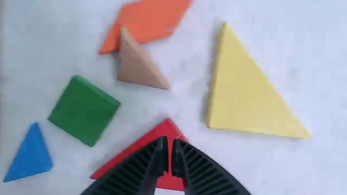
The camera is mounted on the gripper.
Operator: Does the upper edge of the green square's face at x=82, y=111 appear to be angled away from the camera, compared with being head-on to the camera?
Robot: No
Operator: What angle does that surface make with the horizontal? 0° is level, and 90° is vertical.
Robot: 3 degrees
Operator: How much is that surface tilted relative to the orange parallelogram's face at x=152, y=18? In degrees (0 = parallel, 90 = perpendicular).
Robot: 4 degrees
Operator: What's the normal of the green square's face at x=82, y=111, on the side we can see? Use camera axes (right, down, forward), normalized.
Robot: [0.03, 0.20, -0.98]
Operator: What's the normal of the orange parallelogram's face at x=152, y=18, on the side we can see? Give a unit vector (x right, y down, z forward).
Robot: [0.01, 0.13, -0.99]
